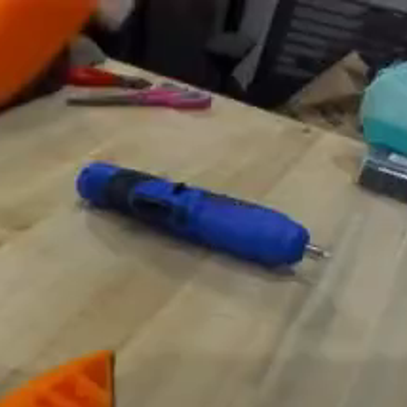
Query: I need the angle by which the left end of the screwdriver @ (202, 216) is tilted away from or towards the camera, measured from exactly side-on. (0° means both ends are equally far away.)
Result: 11° away
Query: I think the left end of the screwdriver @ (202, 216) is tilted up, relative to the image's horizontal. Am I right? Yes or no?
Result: yes
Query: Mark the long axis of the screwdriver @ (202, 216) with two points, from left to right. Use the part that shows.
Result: (78, 176) and (329, 257)
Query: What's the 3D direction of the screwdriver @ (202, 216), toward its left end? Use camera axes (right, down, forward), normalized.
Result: [-0.93, -0.30, 0.19]
